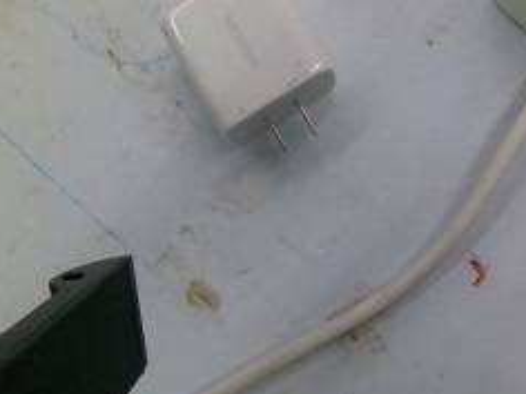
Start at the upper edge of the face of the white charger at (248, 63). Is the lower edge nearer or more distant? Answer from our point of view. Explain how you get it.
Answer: Normal (right, down, forward): (-0.20, -0.11, -0.97)
Result: Nearer.
